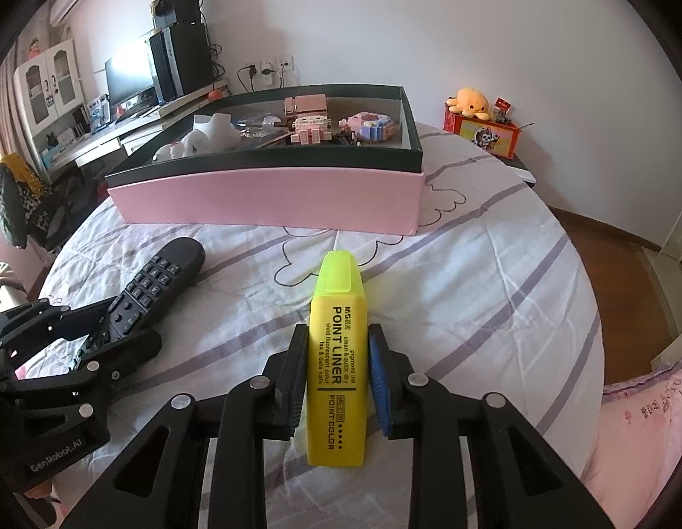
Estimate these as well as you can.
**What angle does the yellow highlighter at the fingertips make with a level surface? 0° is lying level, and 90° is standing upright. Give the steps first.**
Ends: upper (341, 250); lower (335, 466)
Axis, lower to upper (right, down, forward): x=0.02, y=-0.84, z=0.54
Up: x=-0.05, y=-0.67, z=-0.74
Result: 9°.

